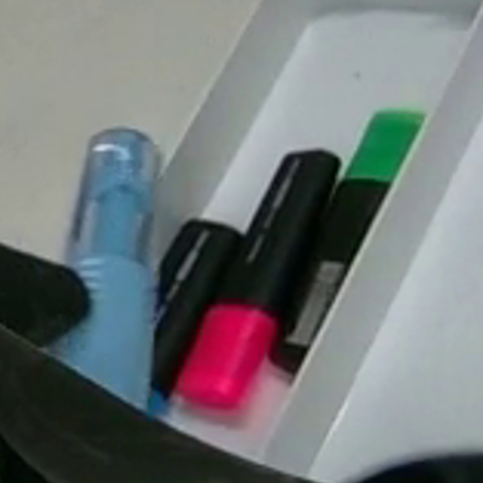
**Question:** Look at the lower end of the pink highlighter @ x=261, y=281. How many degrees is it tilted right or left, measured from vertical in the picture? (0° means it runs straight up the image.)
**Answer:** left by 23 degrees

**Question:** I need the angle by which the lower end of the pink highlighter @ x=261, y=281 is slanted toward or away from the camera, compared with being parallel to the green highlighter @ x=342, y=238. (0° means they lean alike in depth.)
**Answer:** 0 degrees

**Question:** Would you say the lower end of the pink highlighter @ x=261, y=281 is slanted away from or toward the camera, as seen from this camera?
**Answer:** toward

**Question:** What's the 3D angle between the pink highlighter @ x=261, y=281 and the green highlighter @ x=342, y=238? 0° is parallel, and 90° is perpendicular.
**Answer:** 1 degree

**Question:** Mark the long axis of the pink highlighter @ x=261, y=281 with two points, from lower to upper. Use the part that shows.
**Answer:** x=205, y=412 and x=318, y=148

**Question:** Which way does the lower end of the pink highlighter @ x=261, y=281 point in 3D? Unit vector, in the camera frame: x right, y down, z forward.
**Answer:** (-0.35, 0.81, -0.46)

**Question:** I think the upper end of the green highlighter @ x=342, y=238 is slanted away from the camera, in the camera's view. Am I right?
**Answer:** yes

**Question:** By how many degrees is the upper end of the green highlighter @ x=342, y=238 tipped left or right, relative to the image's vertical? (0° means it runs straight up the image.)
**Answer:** right by 23 degrees

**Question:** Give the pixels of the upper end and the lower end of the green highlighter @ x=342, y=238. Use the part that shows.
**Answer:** x=398, y=104 and x=286, y=369

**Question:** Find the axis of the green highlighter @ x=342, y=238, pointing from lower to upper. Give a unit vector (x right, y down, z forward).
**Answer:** (0.36, -0.81, 0.46)

